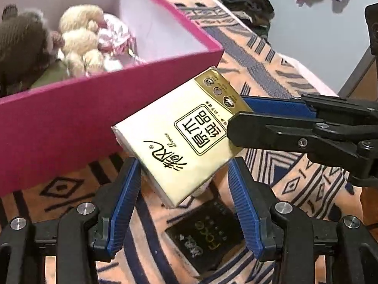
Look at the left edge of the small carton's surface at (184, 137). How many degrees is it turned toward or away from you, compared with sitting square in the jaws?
9 deg toward me
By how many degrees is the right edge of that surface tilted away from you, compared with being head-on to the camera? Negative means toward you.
10
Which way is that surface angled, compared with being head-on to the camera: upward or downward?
upward
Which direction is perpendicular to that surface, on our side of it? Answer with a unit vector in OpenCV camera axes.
(0.18, -0.36, -0.92)
